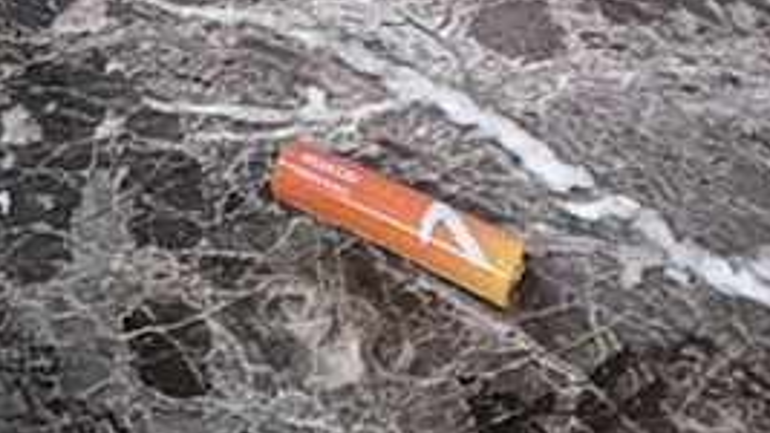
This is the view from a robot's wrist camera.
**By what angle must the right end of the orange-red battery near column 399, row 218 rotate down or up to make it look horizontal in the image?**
turn it up by 25 deg

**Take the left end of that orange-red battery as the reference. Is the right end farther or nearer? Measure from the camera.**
nearer

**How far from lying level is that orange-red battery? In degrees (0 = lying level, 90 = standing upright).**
1 deg

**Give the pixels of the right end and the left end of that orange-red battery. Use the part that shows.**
column 520, row 278 and column 277, row 164

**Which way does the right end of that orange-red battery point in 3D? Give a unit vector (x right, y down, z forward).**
x=0.87, y=0.37, z=-0.33

